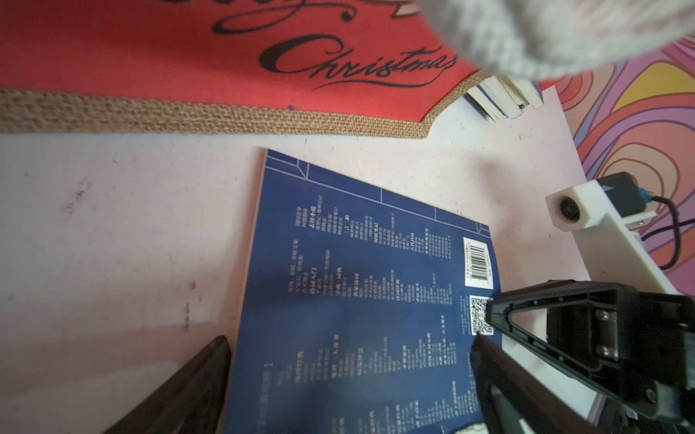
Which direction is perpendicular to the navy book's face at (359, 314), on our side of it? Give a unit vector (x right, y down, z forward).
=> [0.56, -0.24, -0.79]
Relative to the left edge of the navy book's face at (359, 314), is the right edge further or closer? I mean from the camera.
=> Further
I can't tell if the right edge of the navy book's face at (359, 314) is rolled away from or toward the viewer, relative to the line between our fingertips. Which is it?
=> Away
